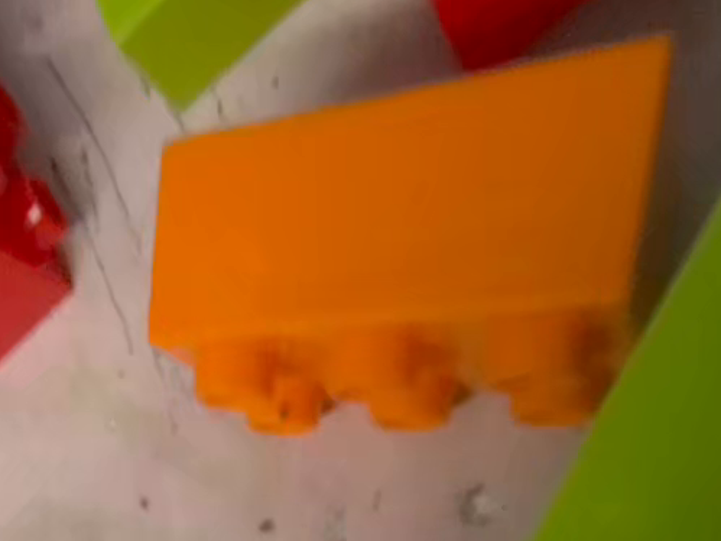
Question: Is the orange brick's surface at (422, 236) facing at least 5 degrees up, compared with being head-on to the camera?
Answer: Yep.

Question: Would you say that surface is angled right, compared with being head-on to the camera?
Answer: Nope.

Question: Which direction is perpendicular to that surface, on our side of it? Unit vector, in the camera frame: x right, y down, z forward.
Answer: [-0.23, -0.38, -0.89]

